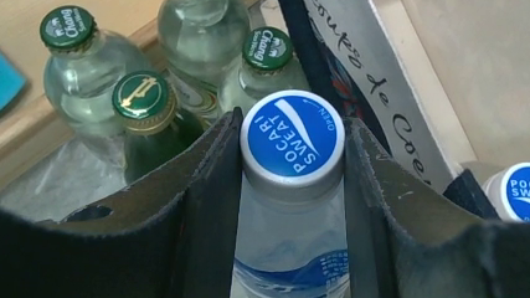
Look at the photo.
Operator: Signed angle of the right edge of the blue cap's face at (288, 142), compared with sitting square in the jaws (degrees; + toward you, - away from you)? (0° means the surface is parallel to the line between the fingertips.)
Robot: -1
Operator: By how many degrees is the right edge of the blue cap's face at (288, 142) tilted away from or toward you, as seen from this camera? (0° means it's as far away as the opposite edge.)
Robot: 2° toward me
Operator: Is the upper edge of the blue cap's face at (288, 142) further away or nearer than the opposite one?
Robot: further away
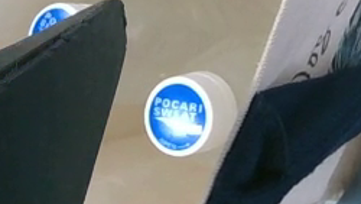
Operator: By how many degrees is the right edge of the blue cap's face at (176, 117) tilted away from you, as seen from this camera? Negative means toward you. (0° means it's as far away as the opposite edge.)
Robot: -27
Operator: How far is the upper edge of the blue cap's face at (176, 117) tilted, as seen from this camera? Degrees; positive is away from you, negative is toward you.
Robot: -6
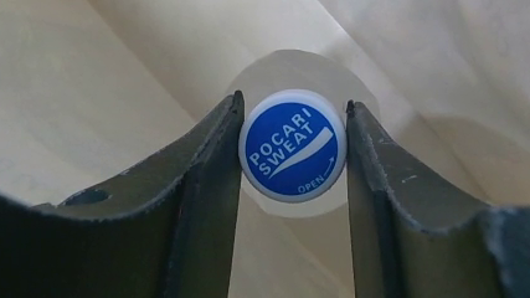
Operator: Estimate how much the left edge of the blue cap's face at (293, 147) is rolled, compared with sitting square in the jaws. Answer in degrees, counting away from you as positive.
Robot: 1
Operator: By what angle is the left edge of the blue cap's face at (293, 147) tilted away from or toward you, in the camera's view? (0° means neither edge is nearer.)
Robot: 4° away from me
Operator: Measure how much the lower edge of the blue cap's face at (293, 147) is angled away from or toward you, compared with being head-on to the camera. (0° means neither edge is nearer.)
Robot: 3° away from me
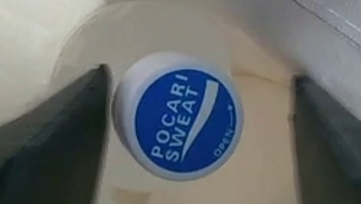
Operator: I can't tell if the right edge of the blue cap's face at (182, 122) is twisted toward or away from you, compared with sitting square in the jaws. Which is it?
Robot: away from me
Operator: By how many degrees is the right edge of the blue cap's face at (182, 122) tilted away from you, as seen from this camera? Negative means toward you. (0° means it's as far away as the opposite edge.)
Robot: 11
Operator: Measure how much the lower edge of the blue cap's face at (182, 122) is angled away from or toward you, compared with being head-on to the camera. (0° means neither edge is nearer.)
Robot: 9° away from me
